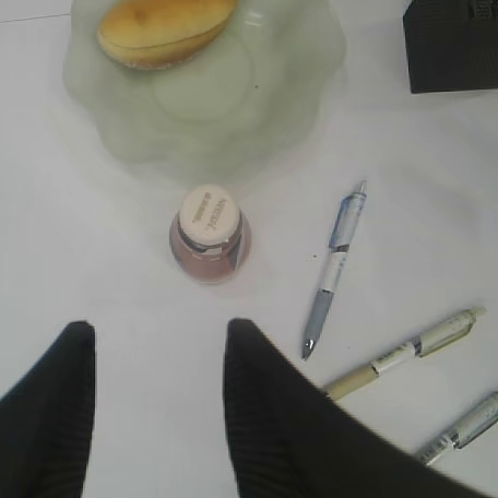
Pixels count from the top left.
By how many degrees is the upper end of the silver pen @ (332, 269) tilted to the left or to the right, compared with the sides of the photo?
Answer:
Right by 17°.
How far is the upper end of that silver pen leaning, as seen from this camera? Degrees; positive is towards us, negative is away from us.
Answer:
-9
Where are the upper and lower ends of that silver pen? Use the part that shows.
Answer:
(360, 180) and (305, 359)
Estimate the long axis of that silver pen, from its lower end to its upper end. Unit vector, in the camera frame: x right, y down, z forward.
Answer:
(0.31, -0.94, 0.15)
